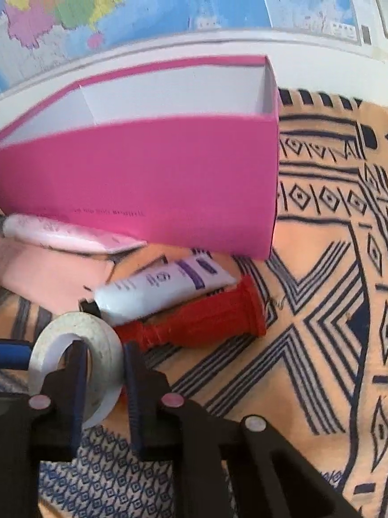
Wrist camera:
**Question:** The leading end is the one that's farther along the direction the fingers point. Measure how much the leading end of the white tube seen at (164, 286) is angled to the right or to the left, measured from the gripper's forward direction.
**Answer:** 67 degrees right

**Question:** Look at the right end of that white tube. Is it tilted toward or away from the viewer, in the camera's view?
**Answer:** away

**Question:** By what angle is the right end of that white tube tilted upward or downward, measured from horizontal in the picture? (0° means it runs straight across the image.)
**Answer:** 20 degrees up

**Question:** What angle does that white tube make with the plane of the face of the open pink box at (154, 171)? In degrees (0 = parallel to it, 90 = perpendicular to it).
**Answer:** 50 degrees

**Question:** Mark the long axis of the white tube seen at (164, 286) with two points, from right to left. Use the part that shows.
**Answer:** (232, 261) and (96, 310)

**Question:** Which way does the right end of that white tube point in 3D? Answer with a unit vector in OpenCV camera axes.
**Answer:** [0.75, -0.24, 0.61]

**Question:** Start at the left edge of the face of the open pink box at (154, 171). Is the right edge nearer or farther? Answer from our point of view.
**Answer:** nearer

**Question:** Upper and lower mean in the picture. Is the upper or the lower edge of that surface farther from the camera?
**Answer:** lower

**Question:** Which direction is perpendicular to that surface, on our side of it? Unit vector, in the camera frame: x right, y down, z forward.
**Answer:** [-0.29, 0.74, -0.61]

